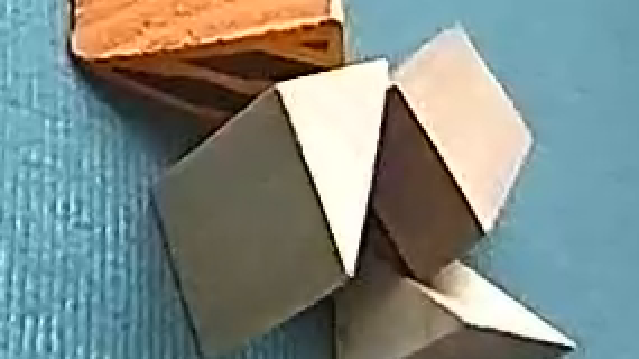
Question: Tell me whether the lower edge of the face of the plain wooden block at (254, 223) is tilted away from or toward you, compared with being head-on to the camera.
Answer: away

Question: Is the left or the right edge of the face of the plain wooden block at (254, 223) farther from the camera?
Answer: left

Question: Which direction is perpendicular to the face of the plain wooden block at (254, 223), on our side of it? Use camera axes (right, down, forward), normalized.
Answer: (-0.62, 0.12, -0.78)

